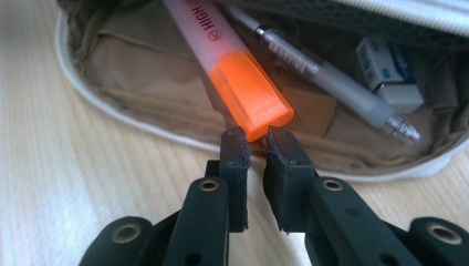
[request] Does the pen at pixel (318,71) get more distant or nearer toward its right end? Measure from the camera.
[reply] nearer
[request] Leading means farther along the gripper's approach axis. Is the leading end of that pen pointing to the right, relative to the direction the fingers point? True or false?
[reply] false
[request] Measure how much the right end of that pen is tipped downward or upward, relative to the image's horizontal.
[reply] 35° down
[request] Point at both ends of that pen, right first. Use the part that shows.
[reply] (418,142) and (227,9)
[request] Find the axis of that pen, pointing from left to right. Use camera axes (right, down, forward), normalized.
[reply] (0.72, 0.64, -0.29)
